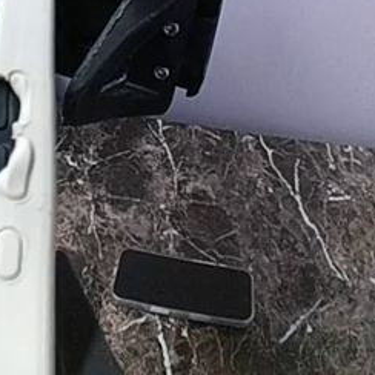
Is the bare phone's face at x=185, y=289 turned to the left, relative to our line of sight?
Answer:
No
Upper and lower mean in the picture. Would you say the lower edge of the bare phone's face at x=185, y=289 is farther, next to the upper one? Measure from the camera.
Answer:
No
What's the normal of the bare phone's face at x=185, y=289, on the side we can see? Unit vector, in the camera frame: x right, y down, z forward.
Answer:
[0.24, -0.72, -0.65]
